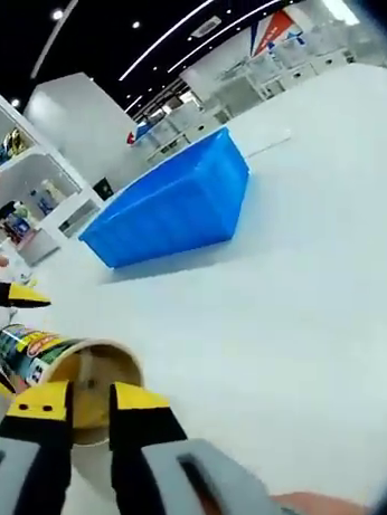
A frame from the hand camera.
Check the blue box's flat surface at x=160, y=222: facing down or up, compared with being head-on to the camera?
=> Down
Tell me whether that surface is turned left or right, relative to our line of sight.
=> Left
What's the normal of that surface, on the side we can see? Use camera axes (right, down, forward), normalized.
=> x=-0.30, y=0.72, z=-0.63
